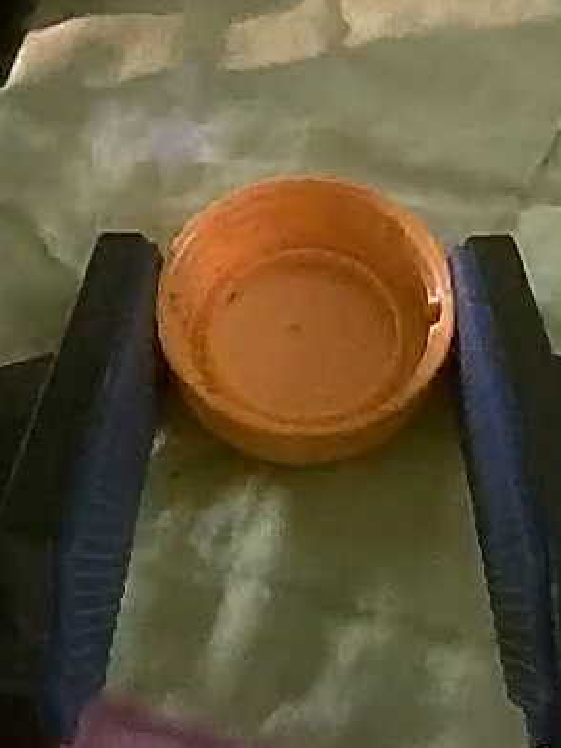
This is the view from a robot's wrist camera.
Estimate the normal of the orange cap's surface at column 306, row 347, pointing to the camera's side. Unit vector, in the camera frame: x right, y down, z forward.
(-0.10, -0.23, -0.97)

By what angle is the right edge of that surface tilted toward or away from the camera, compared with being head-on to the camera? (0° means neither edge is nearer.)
Toward by 5 deg

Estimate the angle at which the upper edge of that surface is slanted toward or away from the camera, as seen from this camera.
Away by 15 deg

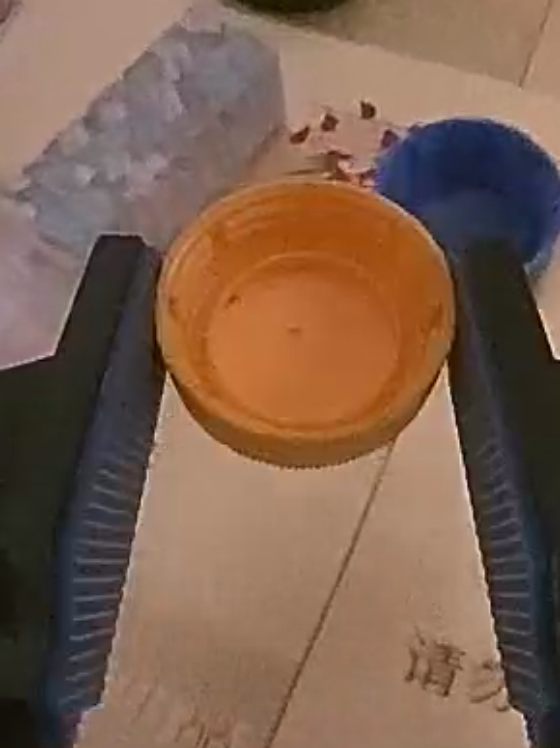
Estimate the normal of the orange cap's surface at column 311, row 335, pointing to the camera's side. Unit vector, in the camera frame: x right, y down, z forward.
(-0.17, -0.32, -0.93)

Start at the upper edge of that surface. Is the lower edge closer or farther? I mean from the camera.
Closer

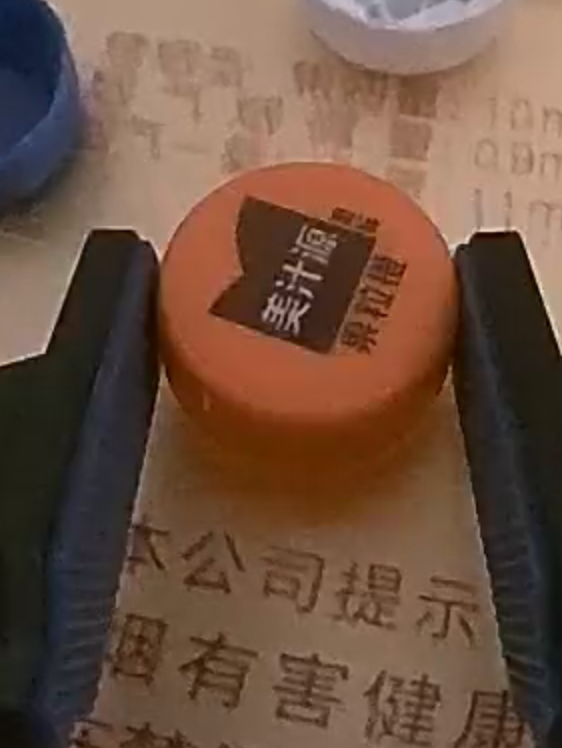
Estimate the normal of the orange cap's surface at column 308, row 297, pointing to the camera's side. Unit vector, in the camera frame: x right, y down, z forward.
(-0.01, -0.39, -0.92)

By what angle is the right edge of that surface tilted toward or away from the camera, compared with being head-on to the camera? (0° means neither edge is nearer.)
0 deg

